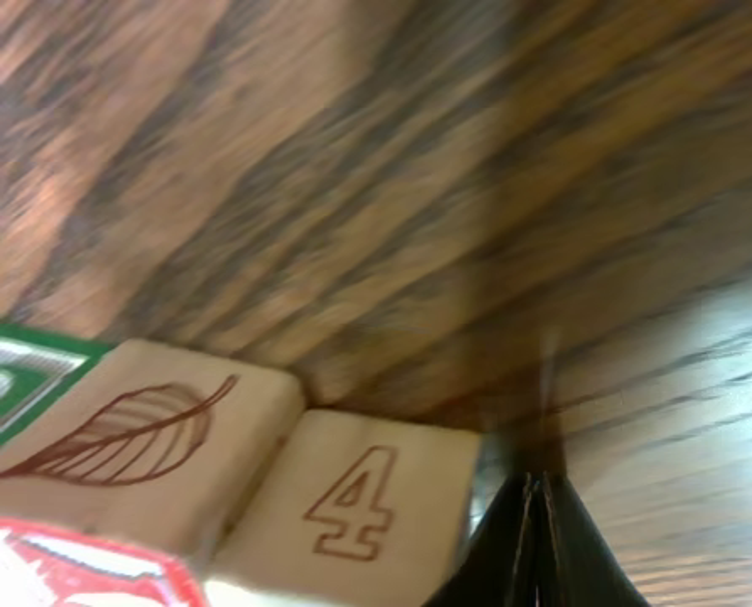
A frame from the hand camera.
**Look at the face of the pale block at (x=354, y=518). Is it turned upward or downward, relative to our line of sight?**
Up

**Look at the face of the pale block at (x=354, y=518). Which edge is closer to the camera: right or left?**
Right

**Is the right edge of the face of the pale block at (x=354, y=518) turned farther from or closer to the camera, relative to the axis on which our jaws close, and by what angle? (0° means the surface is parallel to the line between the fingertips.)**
4° farther

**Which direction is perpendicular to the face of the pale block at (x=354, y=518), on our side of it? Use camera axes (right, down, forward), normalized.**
[-0.12, -0.73, -0.68]

